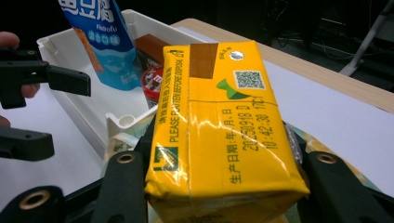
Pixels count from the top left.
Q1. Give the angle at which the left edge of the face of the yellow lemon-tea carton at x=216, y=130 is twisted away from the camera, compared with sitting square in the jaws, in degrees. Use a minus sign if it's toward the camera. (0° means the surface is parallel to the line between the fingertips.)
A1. 3

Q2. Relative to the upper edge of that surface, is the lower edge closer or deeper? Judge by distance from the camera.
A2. Closer

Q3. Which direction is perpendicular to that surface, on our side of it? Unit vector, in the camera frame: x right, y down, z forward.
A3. (-0.05, -0.60, -0.80)

